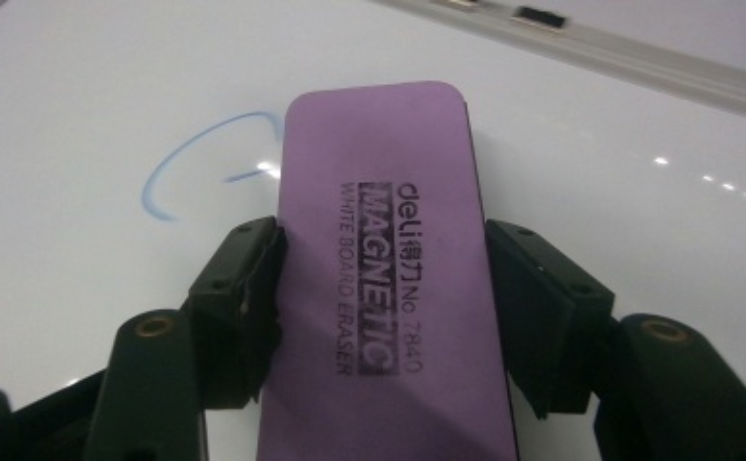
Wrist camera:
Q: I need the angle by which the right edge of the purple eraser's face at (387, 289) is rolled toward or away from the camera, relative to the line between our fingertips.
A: Toward the camera by 7°.
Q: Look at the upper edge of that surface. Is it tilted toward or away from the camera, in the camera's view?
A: Away from the camera.
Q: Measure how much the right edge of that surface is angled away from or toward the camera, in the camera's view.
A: 0°.
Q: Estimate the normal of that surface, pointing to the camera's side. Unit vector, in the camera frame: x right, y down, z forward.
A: (-0.04, -0.37, -0.93)
